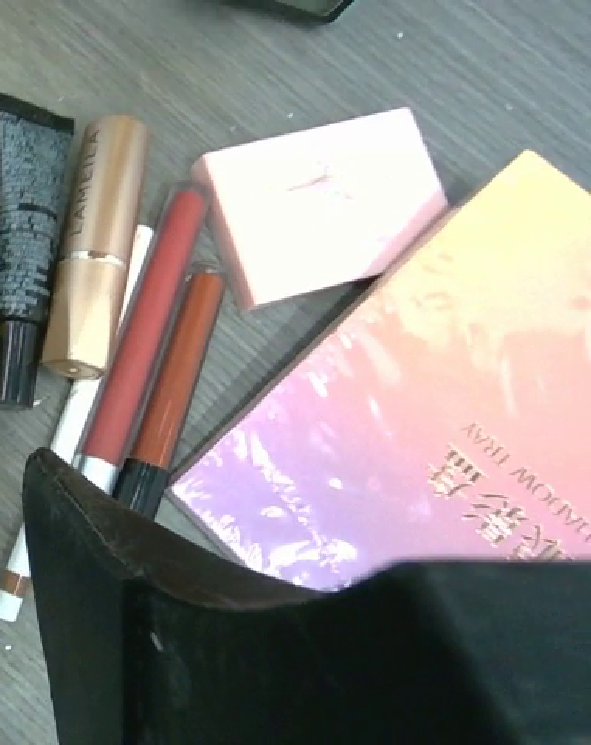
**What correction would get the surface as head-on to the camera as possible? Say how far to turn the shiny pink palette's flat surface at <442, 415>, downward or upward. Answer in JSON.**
{"turn": "down", "degrees": 7}

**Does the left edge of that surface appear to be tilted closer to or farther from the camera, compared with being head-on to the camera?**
Closer

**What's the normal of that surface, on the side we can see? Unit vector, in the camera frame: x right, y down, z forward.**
(0.39, -0.16, -0.91)

